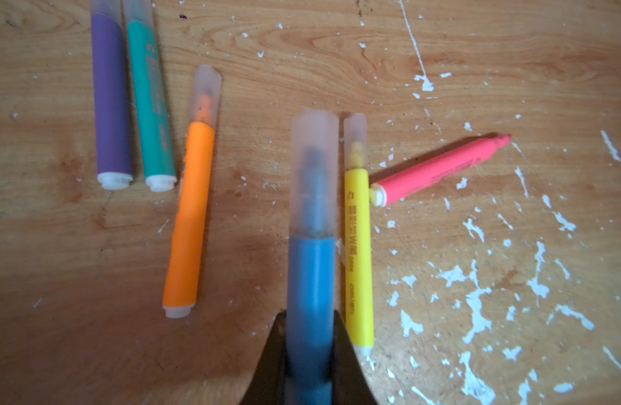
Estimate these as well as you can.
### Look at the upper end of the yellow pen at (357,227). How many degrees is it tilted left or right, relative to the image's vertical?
2 degrees left

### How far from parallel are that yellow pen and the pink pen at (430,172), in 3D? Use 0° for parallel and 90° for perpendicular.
66 degrees

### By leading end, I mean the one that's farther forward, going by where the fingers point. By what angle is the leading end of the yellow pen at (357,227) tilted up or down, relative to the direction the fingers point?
52 degrees up

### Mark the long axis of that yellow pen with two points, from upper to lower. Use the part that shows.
(354,113) and (361,355)

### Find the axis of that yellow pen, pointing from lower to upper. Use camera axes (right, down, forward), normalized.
[0.01, -0.98, 0.17]

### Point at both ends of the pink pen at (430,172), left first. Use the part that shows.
(370,200) and (510,135)

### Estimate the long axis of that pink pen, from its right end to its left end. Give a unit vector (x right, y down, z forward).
[-0.90, 0.36, -0.24]

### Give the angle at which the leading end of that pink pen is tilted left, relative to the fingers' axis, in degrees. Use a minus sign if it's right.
-69

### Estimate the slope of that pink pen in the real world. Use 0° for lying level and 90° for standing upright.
1 degree

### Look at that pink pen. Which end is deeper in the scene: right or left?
Right

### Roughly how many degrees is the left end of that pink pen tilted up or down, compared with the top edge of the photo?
25 degrees down

